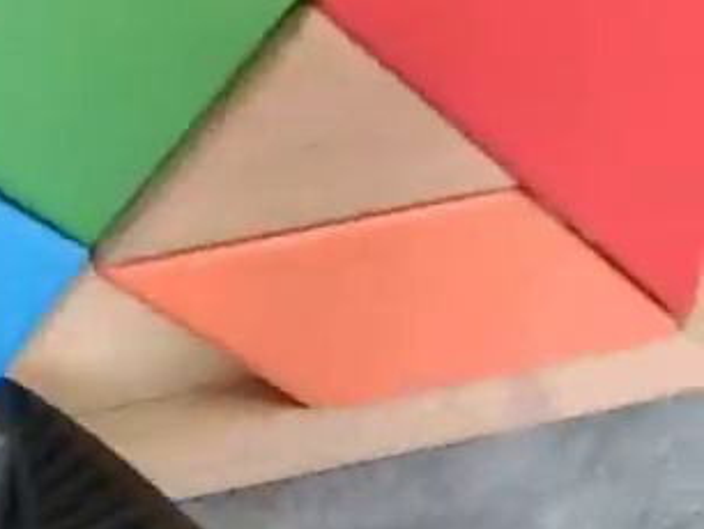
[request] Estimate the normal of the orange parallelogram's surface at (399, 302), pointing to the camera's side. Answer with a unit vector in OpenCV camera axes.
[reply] (0.37, 0.53, -0.76)
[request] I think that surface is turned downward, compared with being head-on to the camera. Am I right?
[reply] Yes
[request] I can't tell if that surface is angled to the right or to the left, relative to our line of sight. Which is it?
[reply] To the right
